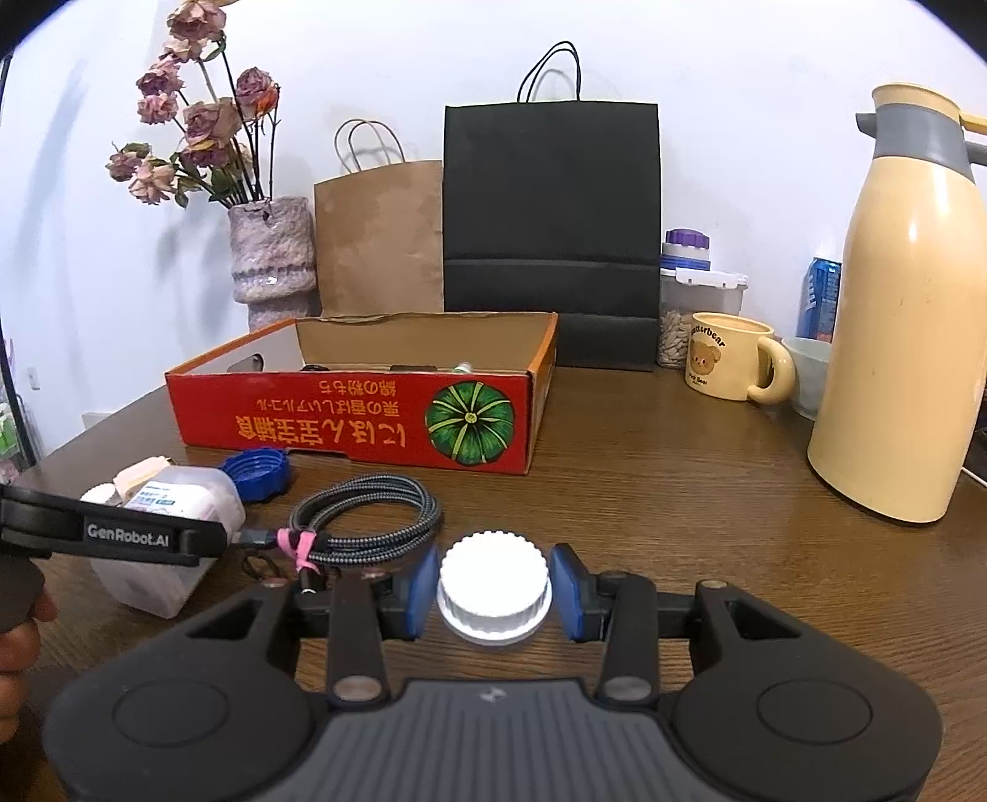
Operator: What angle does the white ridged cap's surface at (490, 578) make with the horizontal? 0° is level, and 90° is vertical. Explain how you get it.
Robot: Normal (right, down, forward): (-0.02, -0.88, -0.48)
Up: (-0.02, -0.93, -0.36)
Result: 7 degrees
